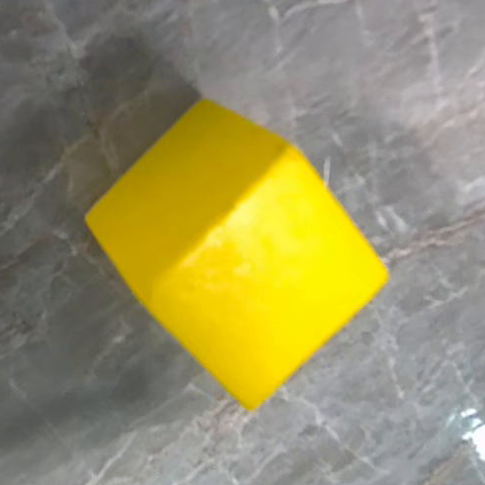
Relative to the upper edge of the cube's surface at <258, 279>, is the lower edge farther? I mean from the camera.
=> Yes
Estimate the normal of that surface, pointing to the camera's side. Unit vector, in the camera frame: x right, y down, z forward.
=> (0.42, 0.37, -0.83)
